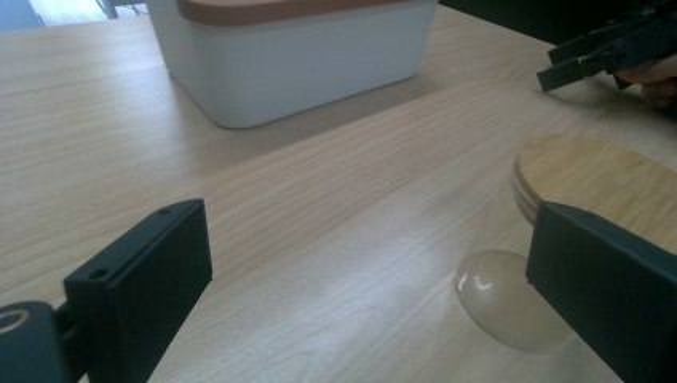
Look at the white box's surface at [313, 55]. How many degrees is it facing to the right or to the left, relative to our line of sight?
right by 38 degrees
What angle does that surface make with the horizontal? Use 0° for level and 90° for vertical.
87 degrees
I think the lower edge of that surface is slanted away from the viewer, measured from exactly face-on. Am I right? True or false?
true
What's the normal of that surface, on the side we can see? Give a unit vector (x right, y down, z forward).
x=0.61, y=0.61, z=-0.50
